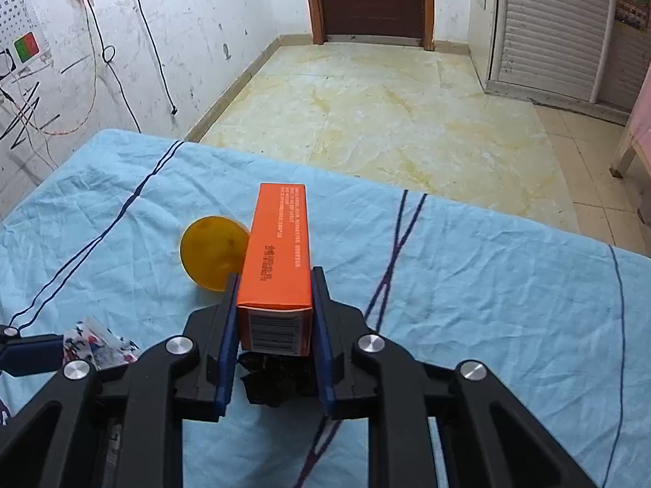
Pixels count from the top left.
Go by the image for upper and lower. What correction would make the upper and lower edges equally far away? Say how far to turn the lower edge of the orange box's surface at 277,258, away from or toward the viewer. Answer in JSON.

{"turn": "away", "degrees": 53}

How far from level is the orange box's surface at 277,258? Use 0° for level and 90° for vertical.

20 deg

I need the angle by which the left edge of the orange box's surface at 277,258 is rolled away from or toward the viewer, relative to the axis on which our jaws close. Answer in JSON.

{"direction": "away", "degrees": 4}

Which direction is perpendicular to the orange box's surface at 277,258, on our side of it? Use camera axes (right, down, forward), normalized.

(0.02, -0.82, -0.57)

